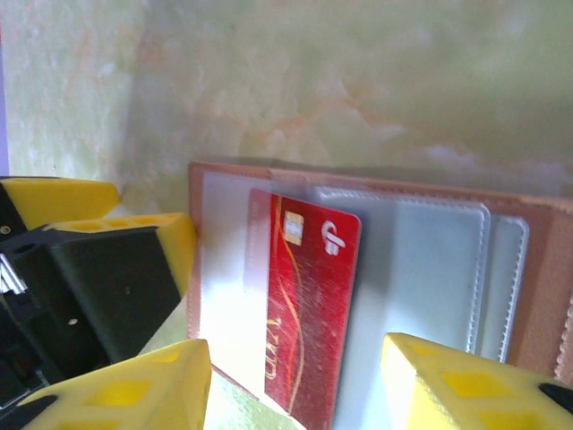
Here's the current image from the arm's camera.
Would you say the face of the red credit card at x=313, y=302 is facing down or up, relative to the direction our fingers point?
up
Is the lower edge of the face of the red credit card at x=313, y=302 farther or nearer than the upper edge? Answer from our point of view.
farther
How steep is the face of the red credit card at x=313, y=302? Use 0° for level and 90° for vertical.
5°
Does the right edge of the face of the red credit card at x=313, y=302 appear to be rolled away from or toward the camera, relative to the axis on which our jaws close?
toward
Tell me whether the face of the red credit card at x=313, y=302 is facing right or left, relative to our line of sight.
left
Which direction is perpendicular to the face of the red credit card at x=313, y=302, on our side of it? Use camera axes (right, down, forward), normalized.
(-0.59, 0.13, -0.80)
